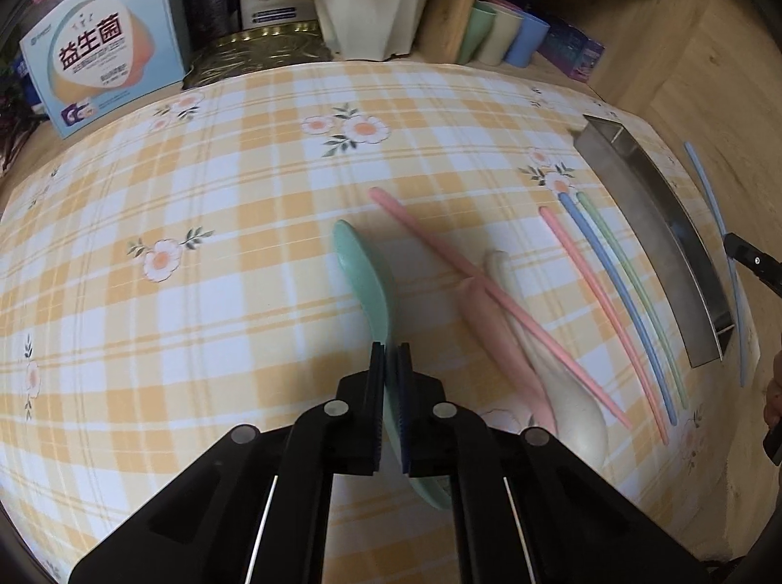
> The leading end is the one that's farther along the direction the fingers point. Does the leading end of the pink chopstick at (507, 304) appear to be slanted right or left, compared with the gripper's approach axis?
Left
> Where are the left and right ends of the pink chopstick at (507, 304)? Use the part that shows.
(369, 189) and (632, 426)
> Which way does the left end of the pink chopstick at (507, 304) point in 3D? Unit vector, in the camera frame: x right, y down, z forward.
[-0.73, -0.66, 0.16]
